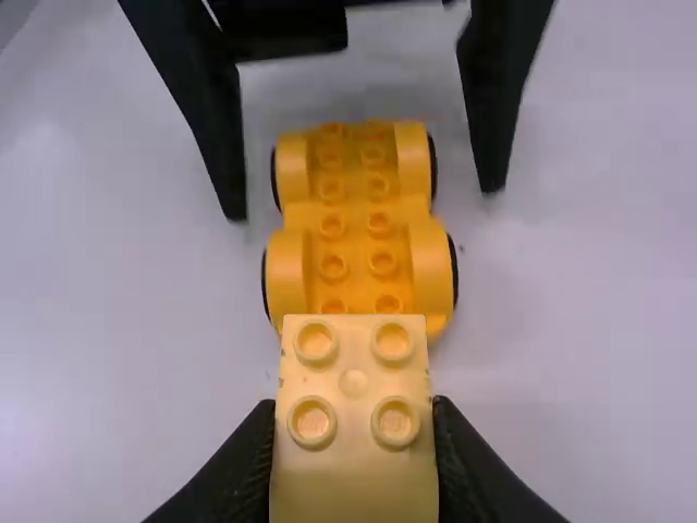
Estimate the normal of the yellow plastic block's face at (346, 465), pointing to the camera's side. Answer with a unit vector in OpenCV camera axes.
[-0.02, -0.43, -0.90]
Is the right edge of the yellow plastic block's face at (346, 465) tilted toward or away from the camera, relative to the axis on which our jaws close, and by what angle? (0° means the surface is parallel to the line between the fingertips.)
0 deg
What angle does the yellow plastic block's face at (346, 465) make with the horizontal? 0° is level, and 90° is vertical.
8 deg
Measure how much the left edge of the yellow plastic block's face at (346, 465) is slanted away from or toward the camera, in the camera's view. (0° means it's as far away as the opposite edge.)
away by 2 deg
